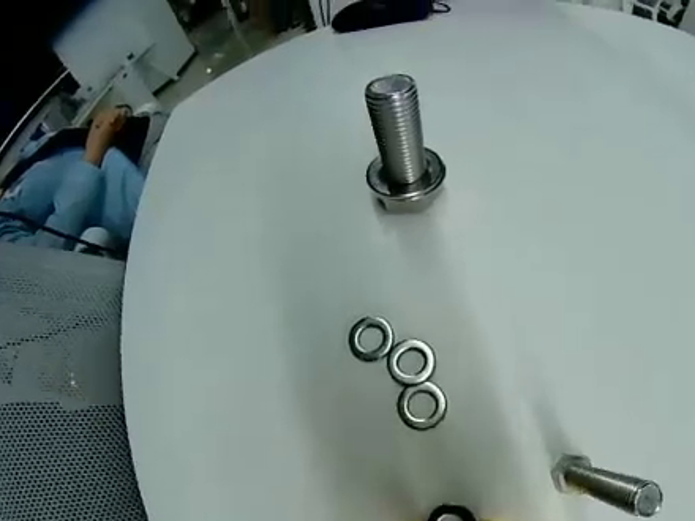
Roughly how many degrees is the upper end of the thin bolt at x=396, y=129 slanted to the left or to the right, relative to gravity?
to the left by 2 deg
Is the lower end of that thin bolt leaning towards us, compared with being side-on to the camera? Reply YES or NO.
NO
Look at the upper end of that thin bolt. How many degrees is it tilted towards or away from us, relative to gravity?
away from us by 2 deg
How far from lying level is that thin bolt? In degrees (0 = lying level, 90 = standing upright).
88 deg
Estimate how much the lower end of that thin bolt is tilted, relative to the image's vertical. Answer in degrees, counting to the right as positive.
14
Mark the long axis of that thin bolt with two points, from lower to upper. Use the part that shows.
x=410, y=183 and x=383, y=76
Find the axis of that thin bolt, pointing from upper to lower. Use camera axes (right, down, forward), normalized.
x=0.34, y=0.51, z=0.79
